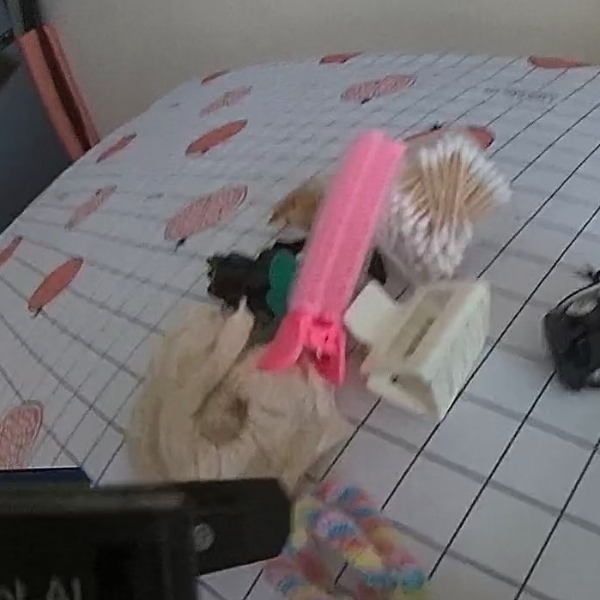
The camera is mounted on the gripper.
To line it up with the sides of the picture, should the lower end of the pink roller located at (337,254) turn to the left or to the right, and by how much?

Turn it to the right by 19°

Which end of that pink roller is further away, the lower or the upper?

The upper end

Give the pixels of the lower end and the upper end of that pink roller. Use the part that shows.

(299,378) and (385,133)

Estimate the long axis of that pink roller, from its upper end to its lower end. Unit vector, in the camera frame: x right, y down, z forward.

[-0.28, 0.95, -0.12]

